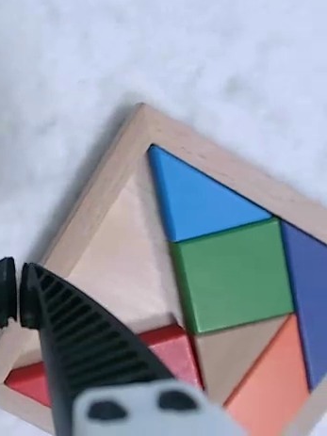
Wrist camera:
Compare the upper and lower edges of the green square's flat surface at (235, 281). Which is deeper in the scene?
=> the lower edge
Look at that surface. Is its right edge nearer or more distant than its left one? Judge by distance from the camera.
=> more distant
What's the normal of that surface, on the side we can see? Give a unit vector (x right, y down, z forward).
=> [0.27, 0.18, -0.95]
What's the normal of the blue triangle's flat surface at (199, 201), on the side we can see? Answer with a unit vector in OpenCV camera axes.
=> [0.28, 0.15, -0.95]
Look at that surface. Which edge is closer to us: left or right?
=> the left edge
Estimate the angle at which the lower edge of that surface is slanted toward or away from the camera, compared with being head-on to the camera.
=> away from the camera by 7°
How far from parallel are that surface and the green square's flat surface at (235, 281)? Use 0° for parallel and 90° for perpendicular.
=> 2°
